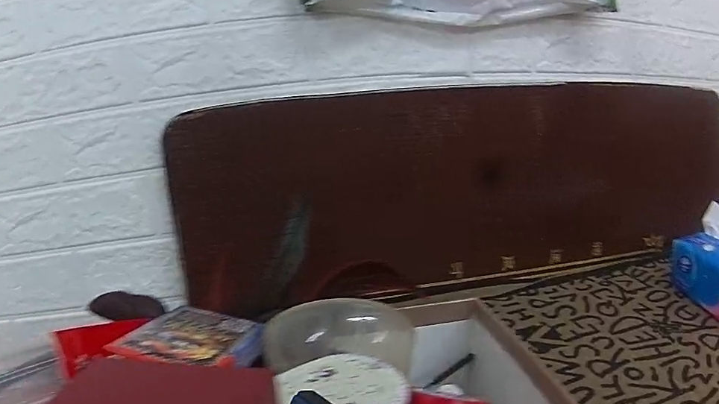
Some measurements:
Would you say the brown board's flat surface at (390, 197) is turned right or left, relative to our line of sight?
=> right
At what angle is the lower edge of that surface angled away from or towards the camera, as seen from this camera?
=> 10° away from the camera
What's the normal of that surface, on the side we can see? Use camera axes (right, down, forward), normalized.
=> [0.25, 0.17, -0.95]
